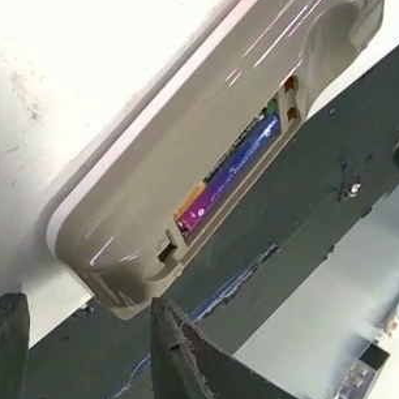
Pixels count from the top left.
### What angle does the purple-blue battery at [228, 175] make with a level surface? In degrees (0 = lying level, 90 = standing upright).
1 deg

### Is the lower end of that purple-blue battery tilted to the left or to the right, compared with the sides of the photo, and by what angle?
40 deg to the left

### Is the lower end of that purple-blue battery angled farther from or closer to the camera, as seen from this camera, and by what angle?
22 deg closer to the camera

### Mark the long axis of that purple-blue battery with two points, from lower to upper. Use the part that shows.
[182, 230] and [277, 116]

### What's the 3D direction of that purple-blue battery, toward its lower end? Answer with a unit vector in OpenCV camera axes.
(-0.60, 0.73, -0.31)

